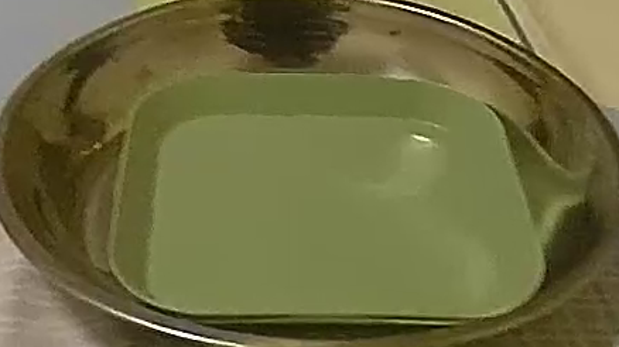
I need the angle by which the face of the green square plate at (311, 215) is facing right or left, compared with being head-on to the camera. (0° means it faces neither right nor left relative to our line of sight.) 4° right
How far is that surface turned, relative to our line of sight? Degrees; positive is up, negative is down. 51
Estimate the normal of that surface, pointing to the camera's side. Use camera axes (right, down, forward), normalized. [0.05, -0.80, -0.60]
